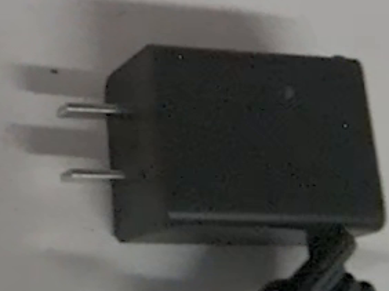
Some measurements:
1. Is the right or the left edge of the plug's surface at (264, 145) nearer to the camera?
The left edge.
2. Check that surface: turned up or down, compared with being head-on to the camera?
Up.
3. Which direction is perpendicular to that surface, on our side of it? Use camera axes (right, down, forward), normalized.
(0.47, -0.23, -0.85)
